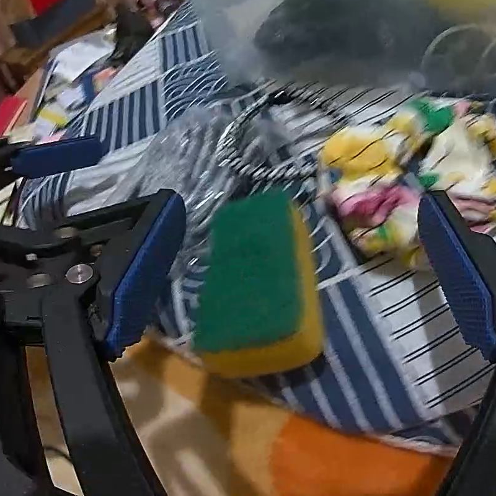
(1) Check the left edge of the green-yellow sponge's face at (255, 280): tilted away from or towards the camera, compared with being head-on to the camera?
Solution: away from the camera
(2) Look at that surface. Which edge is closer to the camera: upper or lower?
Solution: the lower edge
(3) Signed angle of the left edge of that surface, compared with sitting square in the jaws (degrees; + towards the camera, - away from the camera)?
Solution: -17
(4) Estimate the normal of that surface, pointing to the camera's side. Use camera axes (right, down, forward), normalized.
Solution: x=-0.38, y=-0.54, z=-0.75
